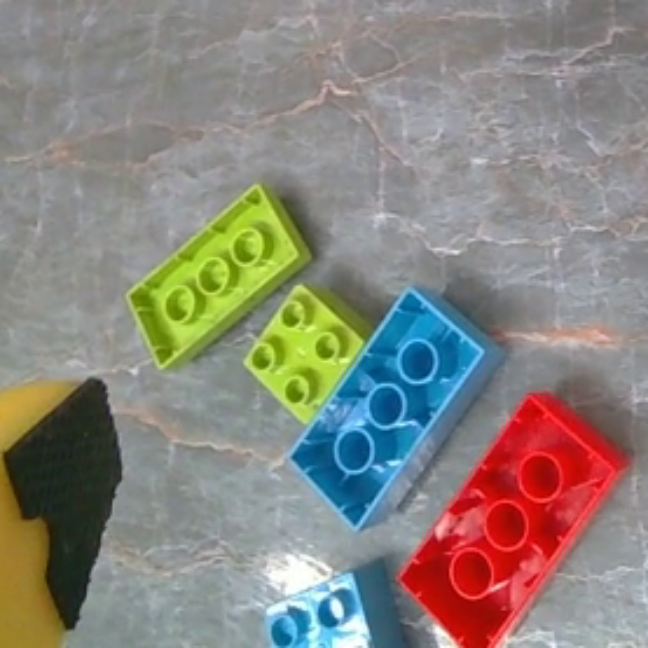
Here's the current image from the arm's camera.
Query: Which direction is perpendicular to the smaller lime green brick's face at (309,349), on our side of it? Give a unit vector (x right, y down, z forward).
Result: (-0.50, -0.07, -0.86)
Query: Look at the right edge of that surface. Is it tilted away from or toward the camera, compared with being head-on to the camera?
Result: Toward the camera.
